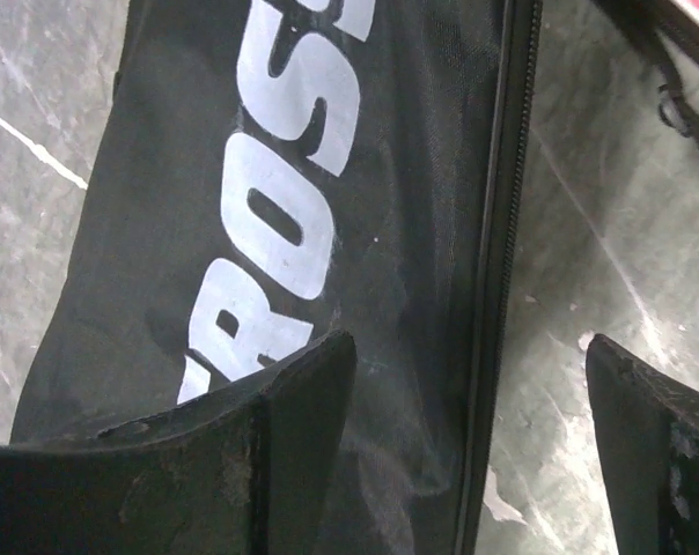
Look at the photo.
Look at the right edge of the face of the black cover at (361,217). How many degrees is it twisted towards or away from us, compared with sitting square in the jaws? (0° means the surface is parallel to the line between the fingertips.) 21 degrees towards.
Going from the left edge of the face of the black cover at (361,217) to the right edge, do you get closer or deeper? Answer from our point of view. Closer.
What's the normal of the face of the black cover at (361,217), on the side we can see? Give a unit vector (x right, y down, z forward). x=-0.59, y=0.20, z=-0.78
